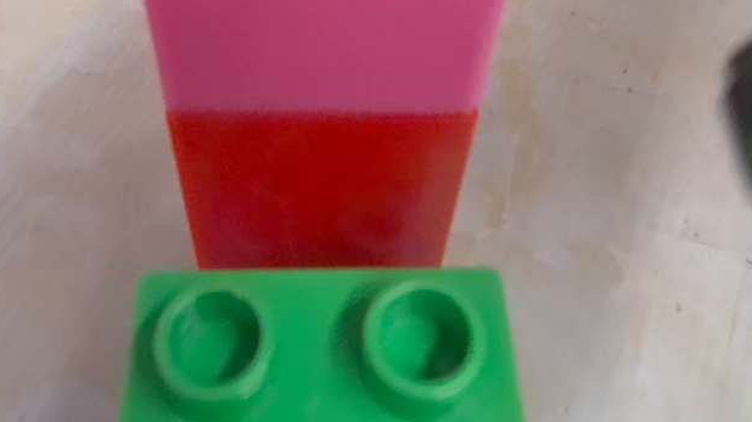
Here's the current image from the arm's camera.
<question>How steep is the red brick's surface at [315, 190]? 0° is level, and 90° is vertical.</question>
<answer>87 degrees.</answer>
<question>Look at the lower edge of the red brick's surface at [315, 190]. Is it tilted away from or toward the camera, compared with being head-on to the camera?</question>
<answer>Away.</answer>
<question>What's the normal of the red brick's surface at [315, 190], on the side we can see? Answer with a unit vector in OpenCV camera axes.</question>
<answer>(0.03, 0.82, -0.57)</answer>
